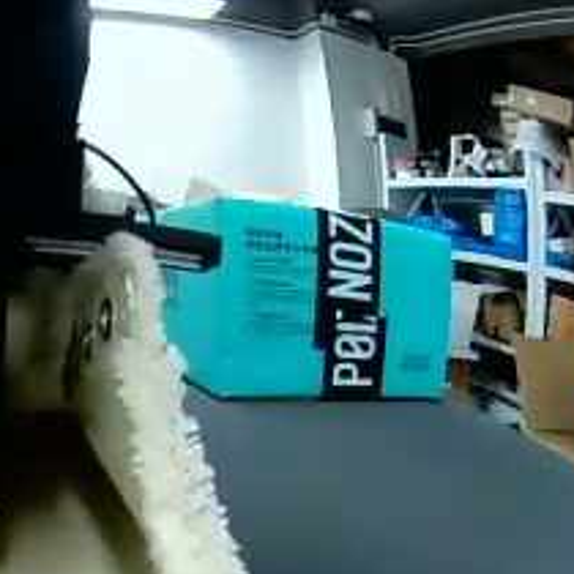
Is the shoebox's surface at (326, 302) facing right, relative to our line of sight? yes
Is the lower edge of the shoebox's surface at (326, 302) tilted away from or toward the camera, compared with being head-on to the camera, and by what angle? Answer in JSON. {"direction": "away", "degrees": 7}
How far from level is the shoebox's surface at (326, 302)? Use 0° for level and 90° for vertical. 89°
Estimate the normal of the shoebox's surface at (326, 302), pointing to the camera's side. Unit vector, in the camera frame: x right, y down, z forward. [0.48, 0.08, -0.88]
